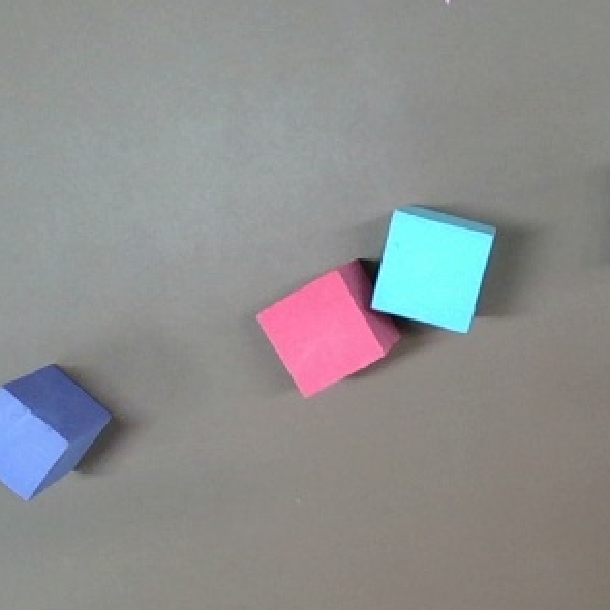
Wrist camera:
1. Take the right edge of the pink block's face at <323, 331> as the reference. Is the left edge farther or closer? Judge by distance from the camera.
Farther.
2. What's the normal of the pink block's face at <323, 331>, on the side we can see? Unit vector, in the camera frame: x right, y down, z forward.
(-0.26, 0.17, -0.95)
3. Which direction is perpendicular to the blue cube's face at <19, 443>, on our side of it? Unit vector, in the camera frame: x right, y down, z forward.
(-0.26, 0.16, -0.95)
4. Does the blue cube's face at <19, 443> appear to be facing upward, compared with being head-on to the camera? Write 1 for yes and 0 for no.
0
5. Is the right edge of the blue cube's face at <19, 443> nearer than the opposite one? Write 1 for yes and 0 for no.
1
